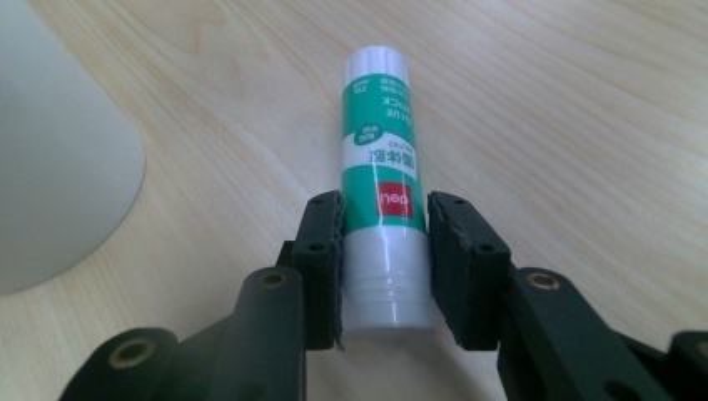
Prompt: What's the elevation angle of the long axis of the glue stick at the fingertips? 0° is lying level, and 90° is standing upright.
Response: 1°

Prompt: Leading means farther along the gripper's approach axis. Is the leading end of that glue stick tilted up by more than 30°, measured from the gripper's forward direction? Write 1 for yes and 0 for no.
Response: 1

